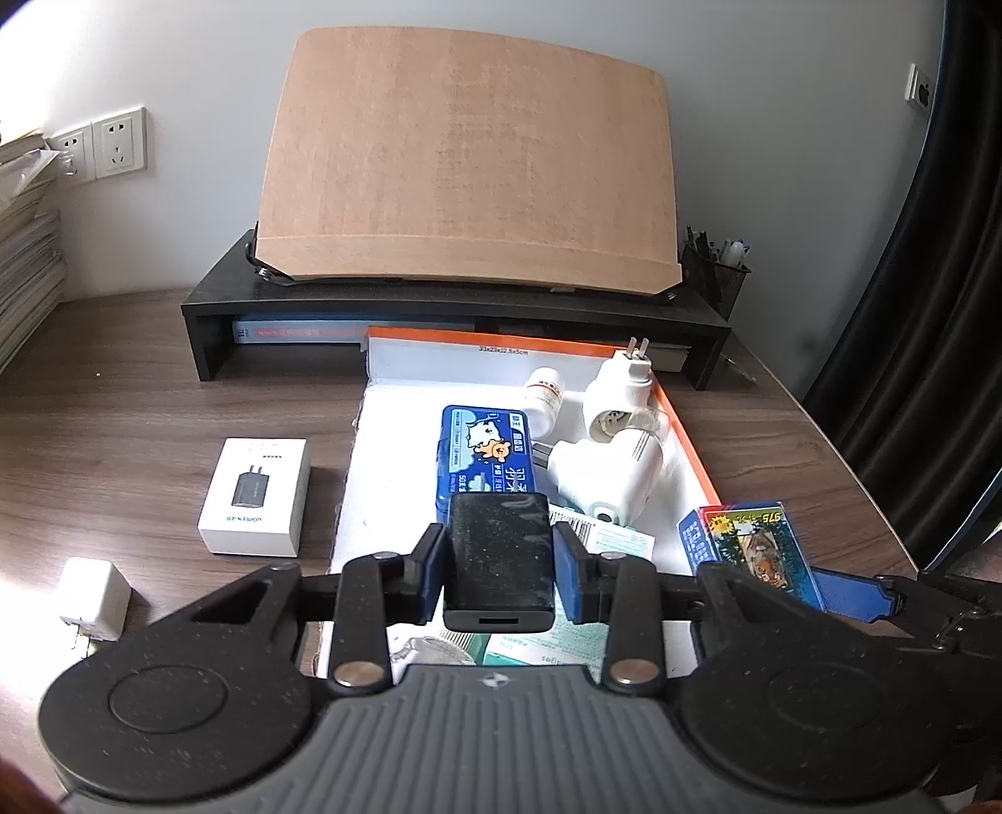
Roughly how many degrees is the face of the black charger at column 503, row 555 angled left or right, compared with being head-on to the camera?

0°.

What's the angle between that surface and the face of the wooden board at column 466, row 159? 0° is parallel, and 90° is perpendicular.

53°.

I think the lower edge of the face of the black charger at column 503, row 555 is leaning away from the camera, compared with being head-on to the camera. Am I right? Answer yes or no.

No.

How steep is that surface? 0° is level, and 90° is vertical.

9°.

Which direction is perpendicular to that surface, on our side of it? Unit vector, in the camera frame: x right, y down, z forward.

[0.00, -0.73, -0.68]

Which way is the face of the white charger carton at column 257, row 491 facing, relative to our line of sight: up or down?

Up.

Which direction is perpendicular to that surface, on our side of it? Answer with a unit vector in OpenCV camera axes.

[0.14, -0.77, -0.62]

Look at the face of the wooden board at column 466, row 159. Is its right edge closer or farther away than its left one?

Farther away.

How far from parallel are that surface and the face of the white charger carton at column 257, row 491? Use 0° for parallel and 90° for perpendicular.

56°.

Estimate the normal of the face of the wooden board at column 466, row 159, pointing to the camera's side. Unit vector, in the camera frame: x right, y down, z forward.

[0.21, 0.09, -0.97]

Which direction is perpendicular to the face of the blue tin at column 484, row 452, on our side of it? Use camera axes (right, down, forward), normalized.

[0.13, -0.78, -0.61]

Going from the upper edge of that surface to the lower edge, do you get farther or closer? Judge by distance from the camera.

Closer.

